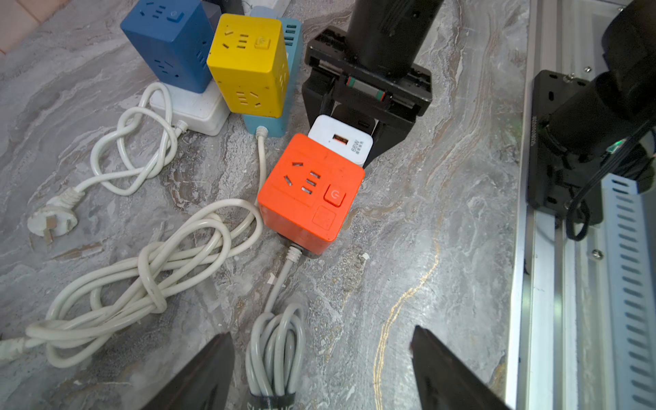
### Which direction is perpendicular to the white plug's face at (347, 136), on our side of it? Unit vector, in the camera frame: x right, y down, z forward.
[0.00, -0.21, -0.98]

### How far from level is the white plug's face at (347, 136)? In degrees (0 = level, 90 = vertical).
10°

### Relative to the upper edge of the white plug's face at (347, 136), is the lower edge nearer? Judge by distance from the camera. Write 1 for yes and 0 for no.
1

